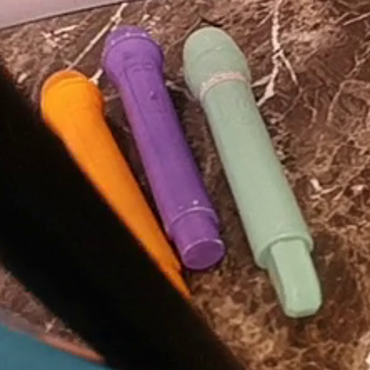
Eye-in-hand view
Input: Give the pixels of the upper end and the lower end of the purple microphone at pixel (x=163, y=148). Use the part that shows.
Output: (x=120, y=27) and (x=208, y=268)
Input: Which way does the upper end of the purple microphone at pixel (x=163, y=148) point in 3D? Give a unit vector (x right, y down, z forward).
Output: (-0.27, -0.69, 0.67)
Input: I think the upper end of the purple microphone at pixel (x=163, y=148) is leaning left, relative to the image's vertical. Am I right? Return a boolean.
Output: True
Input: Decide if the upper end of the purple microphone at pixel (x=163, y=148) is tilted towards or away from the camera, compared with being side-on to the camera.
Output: Away.
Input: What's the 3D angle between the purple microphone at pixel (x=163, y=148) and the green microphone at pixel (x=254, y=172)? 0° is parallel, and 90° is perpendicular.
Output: 5°.
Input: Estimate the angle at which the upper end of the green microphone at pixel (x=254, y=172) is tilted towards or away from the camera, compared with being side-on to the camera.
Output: 44° away.
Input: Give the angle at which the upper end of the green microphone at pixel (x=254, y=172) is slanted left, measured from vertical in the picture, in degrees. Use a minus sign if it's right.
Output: 20
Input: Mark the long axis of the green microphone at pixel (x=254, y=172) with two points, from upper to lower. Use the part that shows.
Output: (x=202, y=28) and (x=306, y=316)
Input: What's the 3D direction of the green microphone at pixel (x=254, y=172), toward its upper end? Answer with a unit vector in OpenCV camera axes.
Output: (-0.19, -0.73, 0.66)
